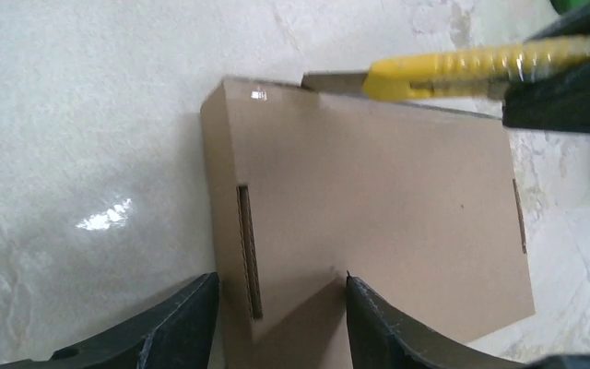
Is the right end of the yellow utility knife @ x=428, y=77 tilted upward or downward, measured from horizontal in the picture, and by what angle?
6° upward
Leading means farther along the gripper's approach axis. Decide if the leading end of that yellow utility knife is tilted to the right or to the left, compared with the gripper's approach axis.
to the left
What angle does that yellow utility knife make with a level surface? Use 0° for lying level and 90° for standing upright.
61°
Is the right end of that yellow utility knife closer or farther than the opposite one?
closer
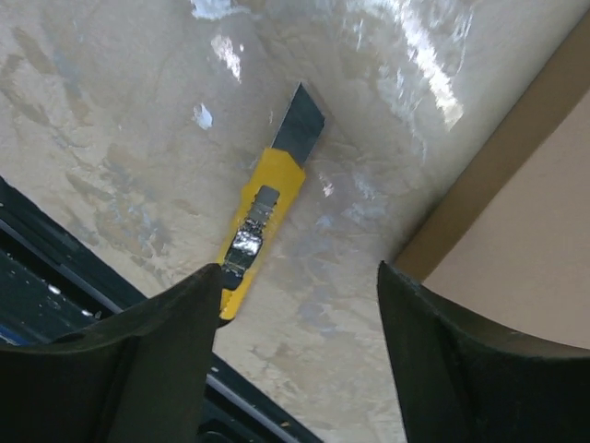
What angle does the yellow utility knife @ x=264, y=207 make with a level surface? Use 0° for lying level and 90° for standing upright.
5°
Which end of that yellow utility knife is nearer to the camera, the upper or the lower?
the upper end
